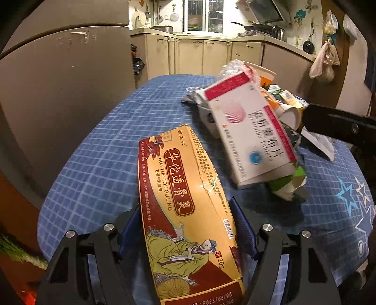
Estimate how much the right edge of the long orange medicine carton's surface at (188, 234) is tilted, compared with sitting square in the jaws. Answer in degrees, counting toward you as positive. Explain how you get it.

Normal (right, down, forward): x=-0.02, y=-0.72, z=-0.70
Line between the fingertips: x=1.00, y=0.01, z=0.02
Result: 2

